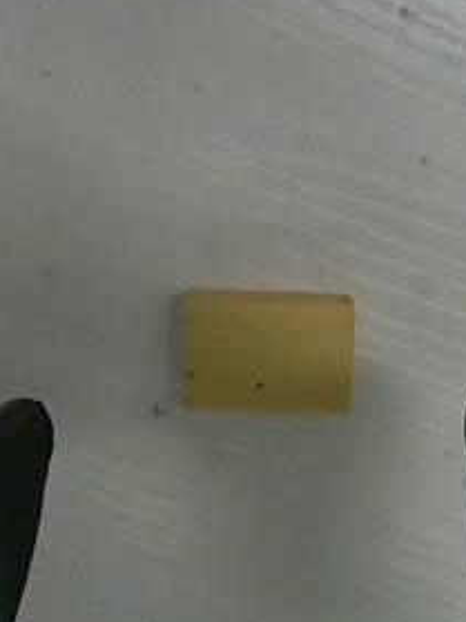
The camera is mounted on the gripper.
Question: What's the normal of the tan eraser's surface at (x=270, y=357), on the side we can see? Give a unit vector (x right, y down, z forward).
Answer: (-0.04, 0.12, -0.99)

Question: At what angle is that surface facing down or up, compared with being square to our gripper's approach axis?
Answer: 44° up.

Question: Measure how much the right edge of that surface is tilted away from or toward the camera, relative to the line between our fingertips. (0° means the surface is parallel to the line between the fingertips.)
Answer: 2° away.

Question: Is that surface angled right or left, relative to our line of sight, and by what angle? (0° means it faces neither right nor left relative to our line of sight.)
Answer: 0°.

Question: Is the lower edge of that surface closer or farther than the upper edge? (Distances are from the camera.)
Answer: Farther.

